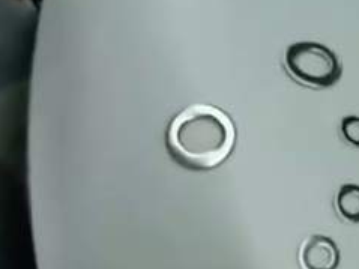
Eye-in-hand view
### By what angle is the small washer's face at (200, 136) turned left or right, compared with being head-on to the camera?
left by 6 deg

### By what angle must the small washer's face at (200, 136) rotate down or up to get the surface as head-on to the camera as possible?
turn it down by 29 deg

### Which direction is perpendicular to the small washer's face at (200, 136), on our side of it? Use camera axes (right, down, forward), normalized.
x=-0.14, y=-0.49, z=-0.86

